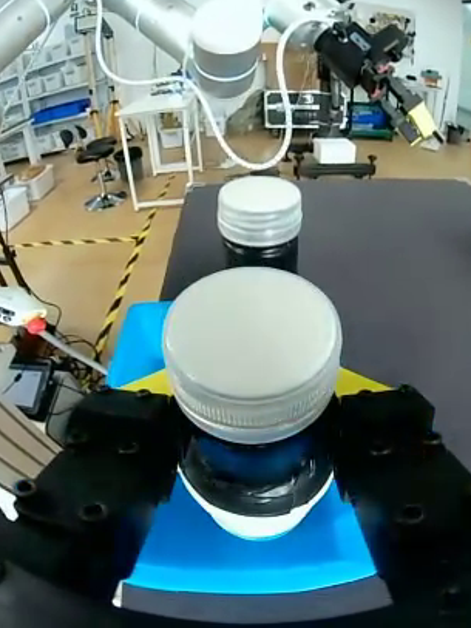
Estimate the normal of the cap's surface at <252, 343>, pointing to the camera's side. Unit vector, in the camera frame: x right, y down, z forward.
(-0.07, -0.57, -0.82)
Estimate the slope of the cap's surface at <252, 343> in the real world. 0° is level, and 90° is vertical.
9 deg
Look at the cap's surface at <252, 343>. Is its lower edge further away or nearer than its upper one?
Nearer
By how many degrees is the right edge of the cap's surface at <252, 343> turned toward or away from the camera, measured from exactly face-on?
2 deg toward
